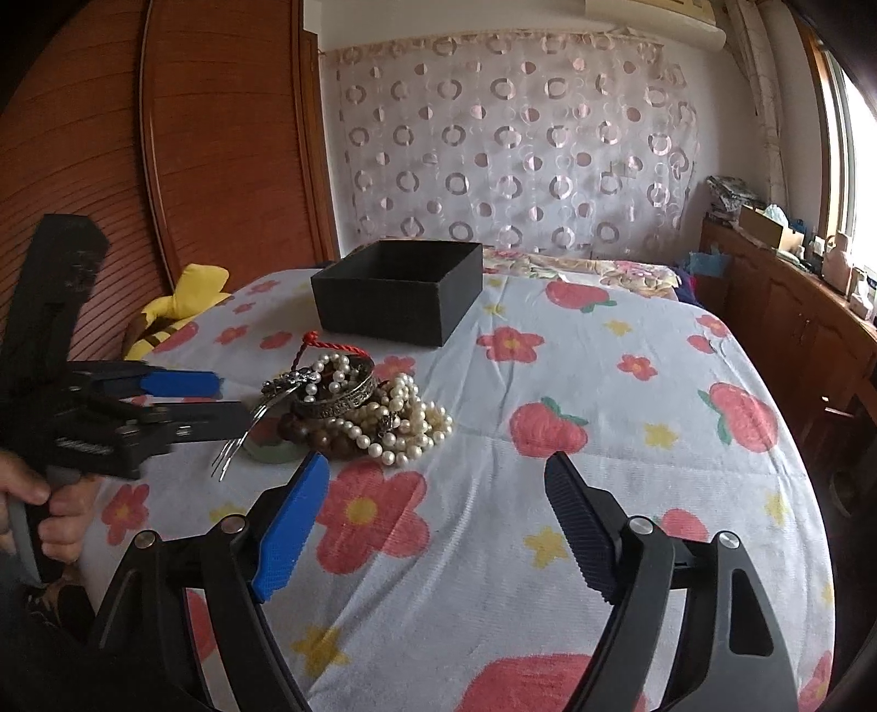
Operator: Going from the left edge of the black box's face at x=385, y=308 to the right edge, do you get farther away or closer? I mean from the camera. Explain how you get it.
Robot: Normal (right, down, forward): (-0.35, 0.55, -0.76)
Result: Closer
